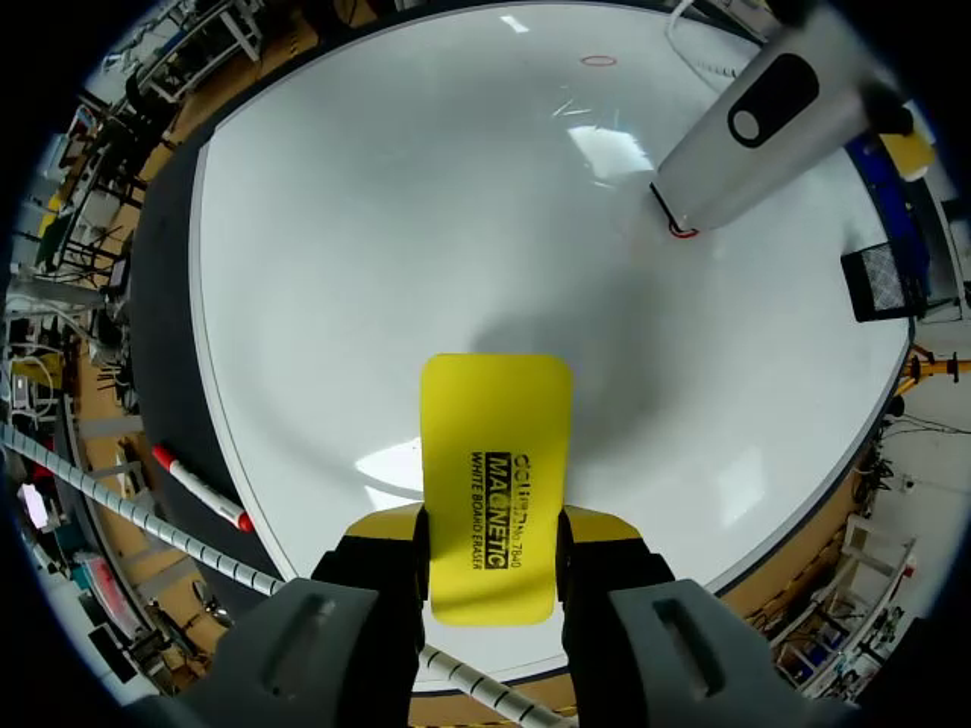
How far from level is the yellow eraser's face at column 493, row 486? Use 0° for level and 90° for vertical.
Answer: 2°.
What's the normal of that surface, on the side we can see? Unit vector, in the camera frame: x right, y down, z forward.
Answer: [-0.02, -0.06, -1.00]
